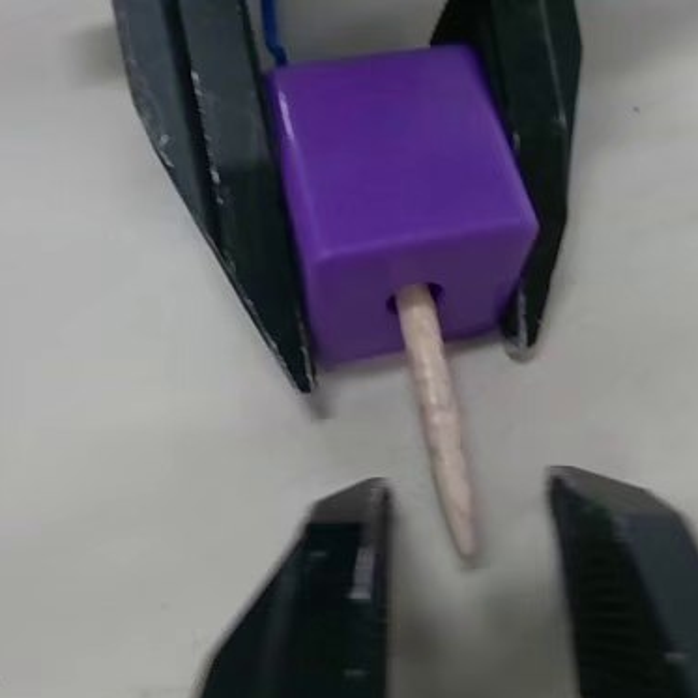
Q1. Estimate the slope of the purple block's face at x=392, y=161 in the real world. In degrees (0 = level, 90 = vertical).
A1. 4 degrees

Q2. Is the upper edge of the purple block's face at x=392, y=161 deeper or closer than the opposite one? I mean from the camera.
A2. deeper

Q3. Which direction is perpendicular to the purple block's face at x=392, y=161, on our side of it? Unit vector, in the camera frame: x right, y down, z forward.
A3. [-0.02, -0.44, -0.90]

